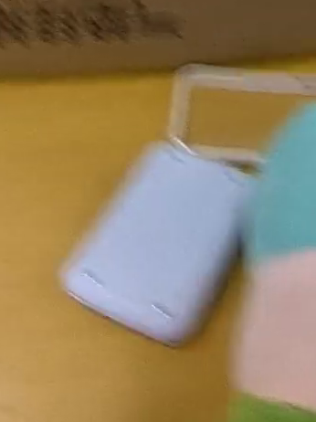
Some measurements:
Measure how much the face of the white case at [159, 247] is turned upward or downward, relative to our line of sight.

up by 26 degrees

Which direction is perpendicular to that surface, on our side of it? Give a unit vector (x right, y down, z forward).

[0.04, -0.50, -0.87]

